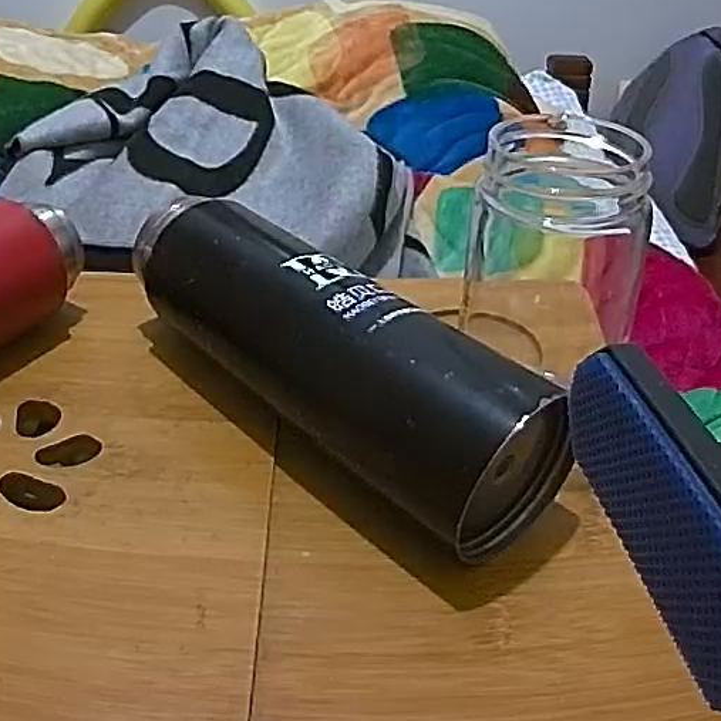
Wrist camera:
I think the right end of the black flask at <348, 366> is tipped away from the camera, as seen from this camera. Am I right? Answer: no
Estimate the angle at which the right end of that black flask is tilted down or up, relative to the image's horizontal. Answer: down by 35°
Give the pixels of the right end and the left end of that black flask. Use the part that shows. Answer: <551, 502> and <147, 222>
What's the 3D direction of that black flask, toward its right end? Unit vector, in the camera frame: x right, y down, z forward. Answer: (0.67, 0.46, -0.58)
